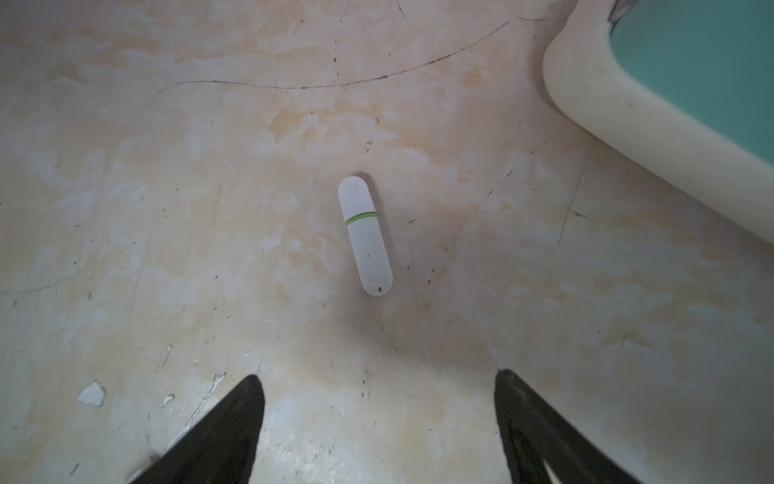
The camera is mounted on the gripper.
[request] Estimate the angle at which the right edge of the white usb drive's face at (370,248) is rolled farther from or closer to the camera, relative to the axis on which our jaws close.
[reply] 5° farther
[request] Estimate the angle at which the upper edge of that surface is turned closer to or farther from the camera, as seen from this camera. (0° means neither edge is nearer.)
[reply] 1° closer
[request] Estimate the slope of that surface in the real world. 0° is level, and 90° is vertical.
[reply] 9°
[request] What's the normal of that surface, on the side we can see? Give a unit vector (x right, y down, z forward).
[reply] (0.11, 0.00, -0.99)
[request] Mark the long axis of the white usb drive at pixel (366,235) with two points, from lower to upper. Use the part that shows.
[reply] (382,295) and (350,175)
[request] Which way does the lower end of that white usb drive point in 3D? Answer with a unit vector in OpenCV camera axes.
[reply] (0.27, 0.96, 0.02)
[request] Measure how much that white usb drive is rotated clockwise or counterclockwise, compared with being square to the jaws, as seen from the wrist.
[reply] 18° CCW
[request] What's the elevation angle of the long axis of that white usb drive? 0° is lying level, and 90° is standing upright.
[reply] 7°
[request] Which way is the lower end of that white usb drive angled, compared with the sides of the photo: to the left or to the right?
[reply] Right
